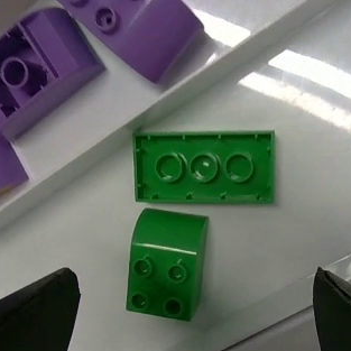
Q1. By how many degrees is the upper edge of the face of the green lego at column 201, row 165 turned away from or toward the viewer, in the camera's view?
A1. toward the viewer by 8 degrees

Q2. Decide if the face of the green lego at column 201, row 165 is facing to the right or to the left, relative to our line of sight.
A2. to the left

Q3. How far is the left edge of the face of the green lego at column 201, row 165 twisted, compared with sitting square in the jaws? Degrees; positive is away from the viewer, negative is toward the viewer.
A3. 10

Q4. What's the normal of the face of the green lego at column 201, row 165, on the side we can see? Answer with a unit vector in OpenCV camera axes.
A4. [-0.25, 0.15, -0.96]

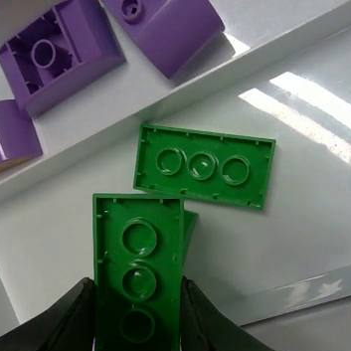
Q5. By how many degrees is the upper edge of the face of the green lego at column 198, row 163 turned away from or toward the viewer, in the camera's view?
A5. 0 degrees

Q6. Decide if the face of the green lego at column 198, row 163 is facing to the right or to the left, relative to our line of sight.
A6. to the left

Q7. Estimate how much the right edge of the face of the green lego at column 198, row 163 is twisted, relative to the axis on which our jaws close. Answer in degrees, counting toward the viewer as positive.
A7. 17

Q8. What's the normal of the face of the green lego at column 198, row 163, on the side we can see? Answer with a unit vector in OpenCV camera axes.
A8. [-0.24, 0.02, -0.97]

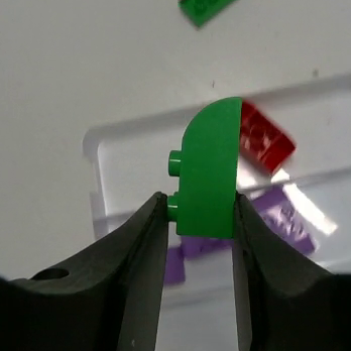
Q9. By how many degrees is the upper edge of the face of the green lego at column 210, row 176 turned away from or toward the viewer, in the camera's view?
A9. away from the viewer by 3 degrees

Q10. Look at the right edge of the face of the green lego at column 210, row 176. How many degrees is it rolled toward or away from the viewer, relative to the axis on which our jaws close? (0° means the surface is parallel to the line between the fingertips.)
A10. toward the viewer by 2 degrees

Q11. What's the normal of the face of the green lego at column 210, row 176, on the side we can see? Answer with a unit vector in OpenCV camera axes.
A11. [-0.14, -0.05, -0.99]

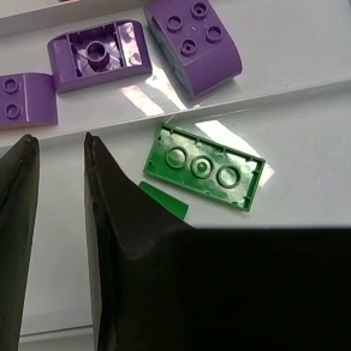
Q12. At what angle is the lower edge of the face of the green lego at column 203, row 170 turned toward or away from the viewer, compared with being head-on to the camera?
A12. toward the viewer by 4 degrees

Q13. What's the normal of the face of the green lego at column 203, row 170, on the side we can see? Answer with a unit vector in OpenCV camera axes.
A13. [0.05, -0.05, -1.00]

